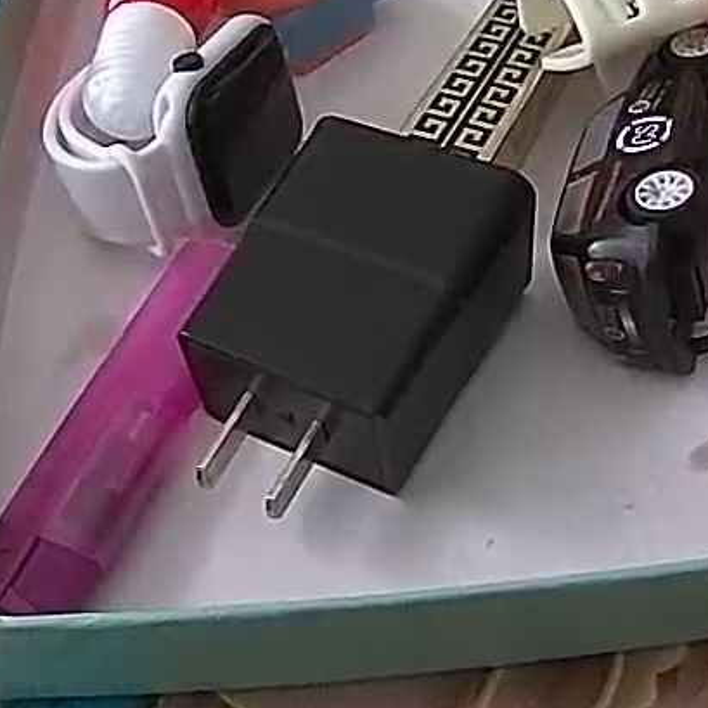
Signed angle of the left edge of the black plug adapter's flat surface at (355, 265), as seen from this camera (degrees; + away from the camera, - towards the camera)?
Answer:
8
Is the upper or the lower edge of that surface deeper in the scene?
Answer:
the upper edge
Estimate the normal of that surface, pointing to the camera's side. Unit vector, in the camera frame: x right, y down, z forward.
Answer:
x=-0.11, y=-0.49, z=-0.86
